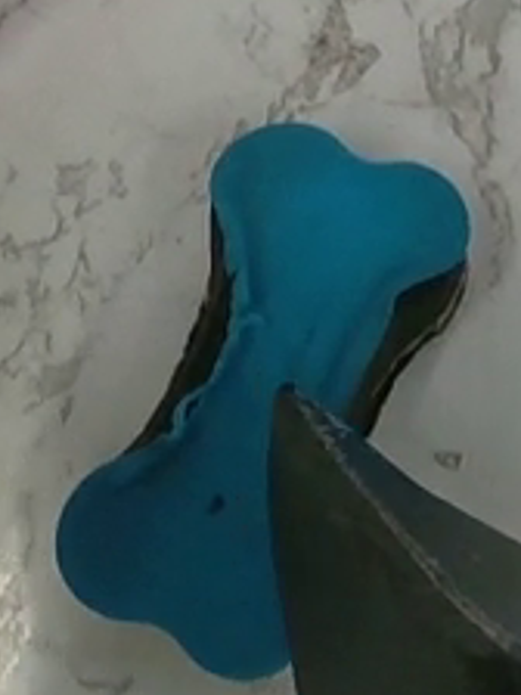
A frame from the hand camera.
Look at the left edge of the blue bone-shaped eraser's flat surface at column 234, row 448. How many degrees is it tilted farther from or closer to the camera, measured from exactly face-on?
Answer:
3 degrees farther from the camera
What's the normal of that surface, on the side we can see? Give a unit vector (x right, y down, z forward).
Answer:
(-0.03, -0.02, -1.00)
